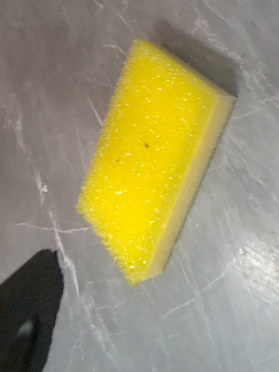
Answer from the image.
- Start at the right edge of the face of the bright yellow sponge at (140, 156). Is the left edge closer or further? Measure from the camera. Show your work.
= Normal (right, down, forward): x=-0.75, y=0.14, z=-0.65
Result: further
